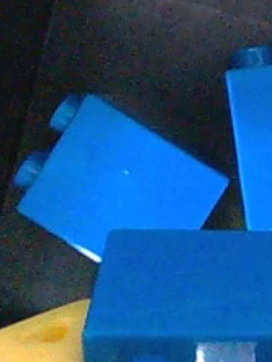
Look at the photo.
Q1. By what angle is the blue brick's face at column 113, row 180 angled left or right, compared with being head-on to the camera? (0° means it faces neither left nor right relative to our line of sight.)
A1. 7° left

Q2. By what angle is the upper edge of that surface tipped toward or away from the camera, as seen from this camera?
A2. 7° toward

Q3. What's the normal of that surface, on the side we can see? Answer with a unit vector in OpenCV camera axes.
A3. x=-0.09, y=0.13, z=-0.99

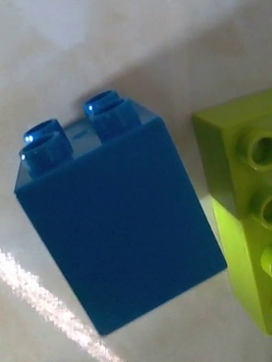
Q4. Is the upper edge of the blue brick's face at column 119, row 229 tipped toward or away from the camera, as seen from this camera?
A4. Toward

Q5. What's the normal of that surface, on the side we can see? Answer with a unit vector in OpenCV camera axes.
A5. x=0.21, y=0.33, z=-0.92

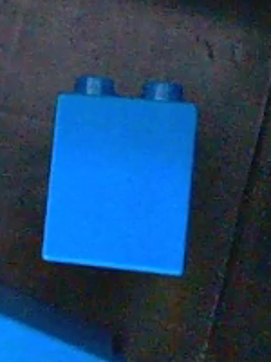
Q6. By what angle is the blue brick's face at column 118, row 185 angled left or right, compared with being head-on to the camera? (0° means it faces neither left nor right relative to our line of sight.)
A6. 1° left

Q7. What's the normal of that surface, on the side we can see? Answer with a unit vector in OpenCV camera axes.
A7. x=0.01, y=-0.01, z=-1.00

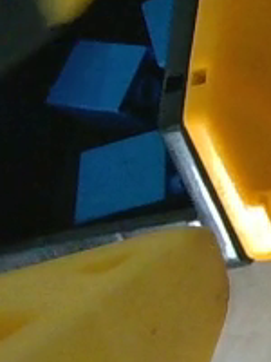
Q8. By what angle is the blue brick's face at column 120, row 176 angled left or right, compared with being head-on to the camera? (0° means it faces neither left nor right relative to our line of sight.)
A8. 40° left

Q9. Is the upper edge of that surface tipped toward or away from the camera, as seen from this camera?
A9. Away

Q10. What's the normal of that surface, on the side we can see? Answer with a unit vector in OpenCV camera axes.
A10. x=-0.60, y=-0.28, z=-0.75

